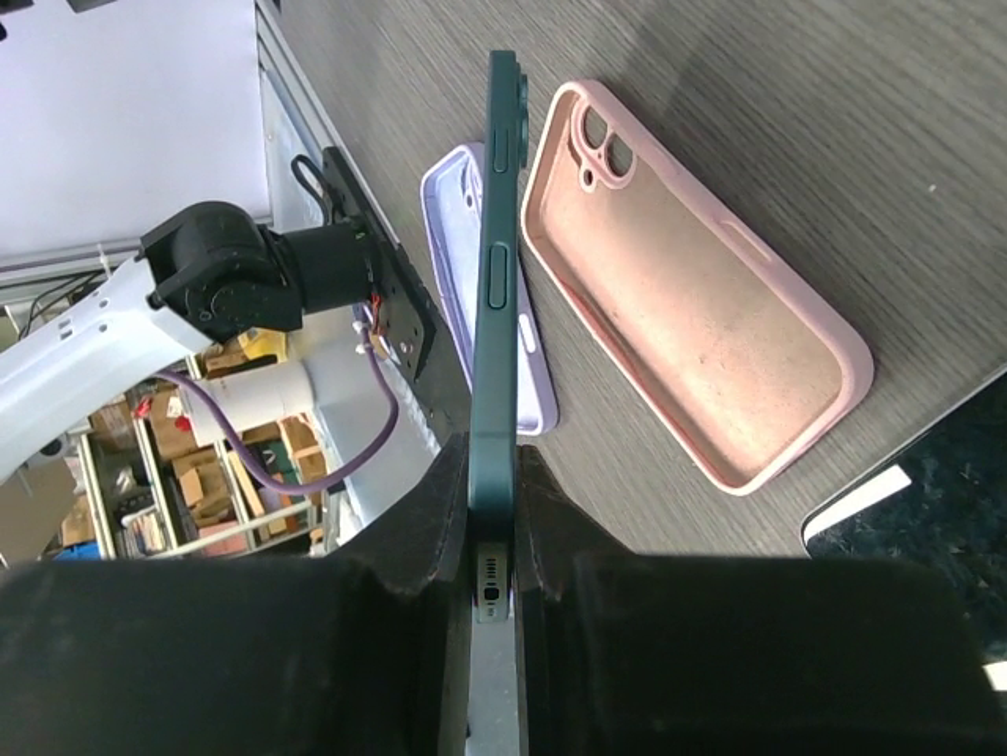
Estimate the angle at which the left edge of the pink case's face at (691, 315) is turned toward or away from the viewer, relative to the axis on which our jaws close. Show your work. Normal (right, down, forward): x=-0.86, y=0.26, z=-0.45
Line between the fingertips: x=1.00, y=0.01, z=0.00
Result: 59° away
